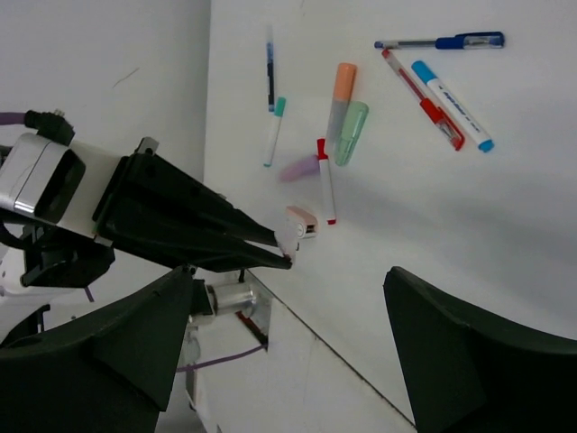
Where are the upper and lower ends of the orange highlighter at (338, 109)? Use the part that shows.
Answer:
(348, 63) and (329, 152)
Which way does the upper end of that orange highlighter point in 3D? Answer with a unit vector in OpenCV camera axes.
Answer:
(0.16, -0.87, -0.47)
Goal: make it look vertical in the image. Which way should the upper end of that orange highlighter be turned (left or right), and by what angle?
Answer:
turn it 13 degrees left
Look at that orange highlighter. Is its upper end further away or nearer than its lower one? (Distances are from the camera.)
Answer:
nearer
